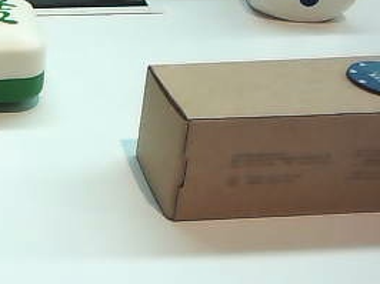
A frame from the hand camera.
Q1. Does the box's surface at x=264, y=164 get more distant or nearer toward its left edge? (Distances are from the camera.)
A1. nearer

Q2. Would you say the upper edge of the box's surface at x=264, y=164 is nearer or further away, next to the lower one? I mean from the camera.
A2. nearer

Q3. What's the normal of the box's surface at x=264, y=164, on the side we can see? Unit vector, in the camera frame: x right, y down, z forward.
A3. x=0.35, y=0.52, z=-0.78

